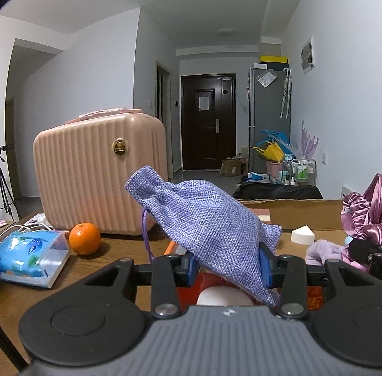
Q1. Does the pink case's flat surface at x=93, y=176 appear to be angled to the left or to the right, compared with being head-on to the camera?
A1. to the left

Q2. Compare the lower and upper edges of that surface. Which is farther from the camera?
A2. the lower edge

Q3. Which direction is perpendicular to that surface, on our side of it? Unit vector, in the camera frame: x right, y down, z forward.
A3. (-0.15, 0.27, -0.95)

